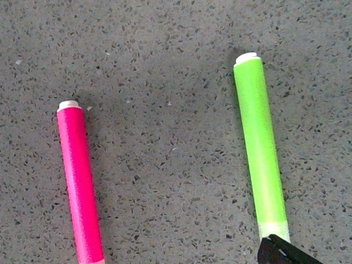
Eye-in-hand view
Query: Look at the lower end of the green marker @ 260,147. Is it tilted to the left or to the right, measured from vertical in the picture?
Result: right
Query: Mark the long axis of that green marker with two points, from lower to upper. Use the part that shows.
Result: 276,241 and 244,54
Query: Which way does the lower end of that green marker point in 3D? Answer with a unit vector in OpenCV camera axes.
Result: x=0.16, y=0.98, z=-0.15
